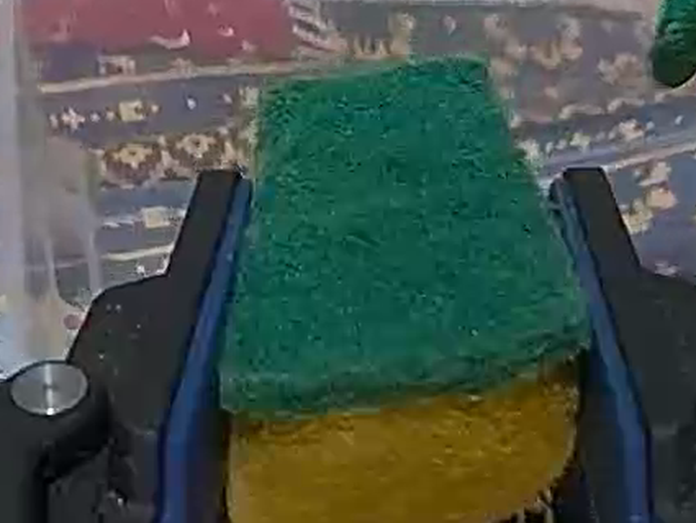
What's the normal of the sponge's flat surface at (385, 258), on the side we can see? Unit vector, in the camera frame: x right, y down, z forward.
[-0.09, -0.78, -0.62]
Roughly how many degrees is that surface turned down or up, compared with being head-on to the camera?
52 degrees up
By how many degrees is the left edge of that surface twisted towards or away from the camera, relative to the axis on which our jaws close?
4 degrees away from the camera
